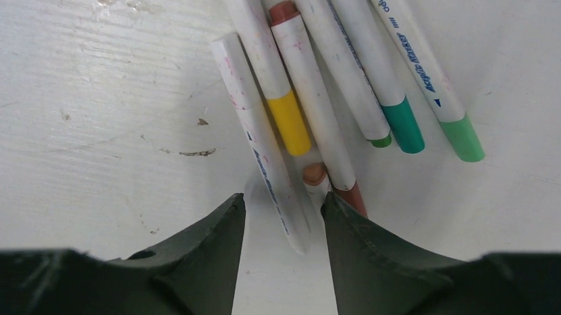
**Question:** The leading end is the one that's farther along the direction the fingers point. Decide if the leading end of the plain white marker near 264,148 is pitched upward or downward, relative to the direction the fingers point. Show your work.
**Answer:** Ends: upper 221,36; lower 305,253
Axis, lower to upper (right, down, forward): (-0.31, -0.84, -0.44)
Fingers: (0.01, -0.76, 0.66)
Result: upward

